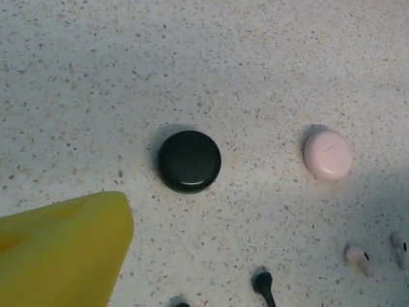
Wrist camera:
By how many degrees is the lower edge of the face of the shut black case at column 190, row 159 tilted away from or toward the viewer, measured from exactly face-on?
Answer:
18 degrees toward
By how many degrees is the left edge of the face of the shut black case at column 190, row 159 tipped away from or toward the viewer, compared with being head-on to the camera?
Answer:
14 degrees toward
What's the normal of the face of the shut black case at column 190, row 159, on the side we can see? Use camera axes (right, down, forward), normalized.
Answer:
x=0.27, y=-0.31, z=-0.91
